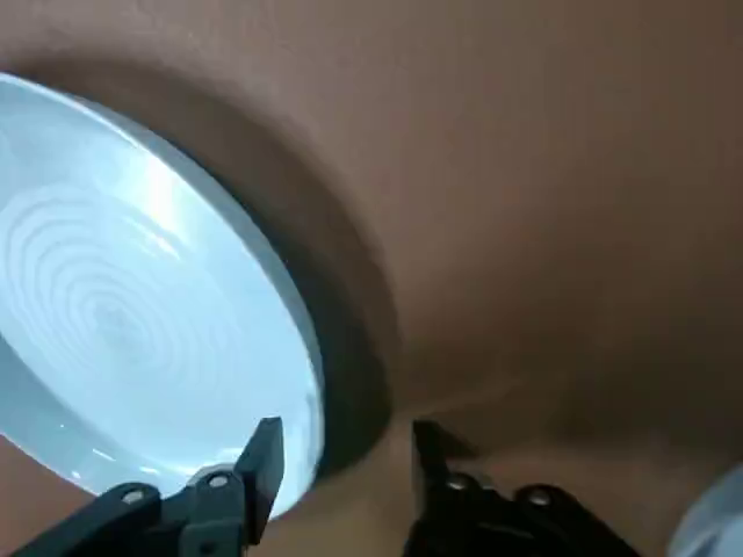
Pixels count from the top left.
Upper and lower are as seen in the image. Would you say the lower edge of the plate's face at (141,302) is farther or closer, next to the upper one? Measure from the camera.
Farther.
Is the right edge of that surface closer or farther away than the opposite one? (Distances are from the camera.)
Closer.
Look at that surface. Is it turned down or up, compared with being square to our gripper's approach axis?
Down.
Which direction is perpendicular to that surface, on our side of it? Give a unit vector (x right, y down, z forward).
[-0.30, 0.49, -0.82]
